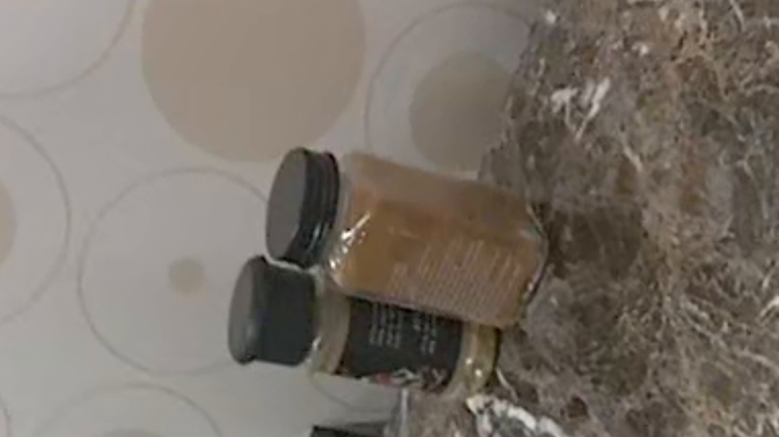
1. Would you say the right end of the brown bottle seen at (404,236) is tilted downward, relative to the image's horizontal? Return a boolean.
True
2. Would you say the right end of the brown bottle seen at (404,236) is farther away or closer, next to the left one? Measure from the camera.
Farther away.
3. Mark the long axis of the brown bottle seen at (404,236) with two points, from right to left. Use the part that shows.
(539,278) and (269,193)
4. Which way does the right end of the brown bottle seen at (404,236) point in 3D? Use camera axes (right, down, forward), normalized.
x=0.90, y=0.26, z=0.35
